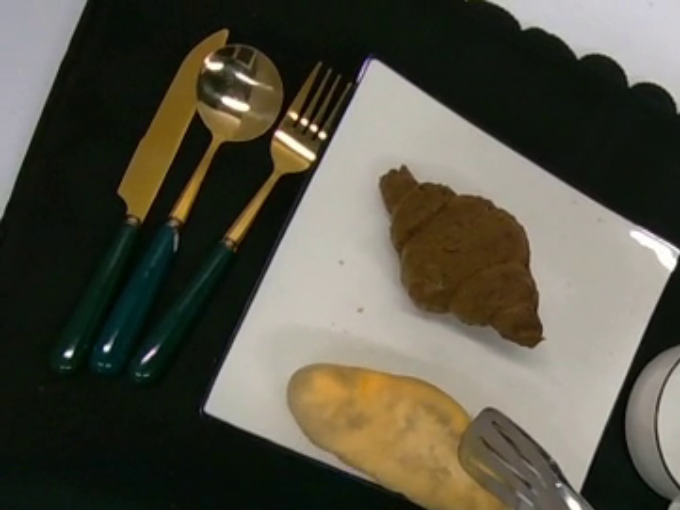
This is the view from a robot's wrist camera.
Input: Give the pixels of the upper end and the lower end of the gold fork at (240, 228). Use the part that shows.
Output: (341, 75) and (138, 382)
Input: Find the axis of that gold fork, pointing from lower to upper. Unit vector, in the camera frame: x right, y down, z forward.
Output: x=0.52, y=-0.82, z=0.24
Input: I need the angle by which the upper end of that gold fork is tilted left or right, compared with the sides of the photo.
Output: 34 degrees right
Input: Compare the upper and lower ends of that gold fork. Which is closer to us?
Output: the lower end
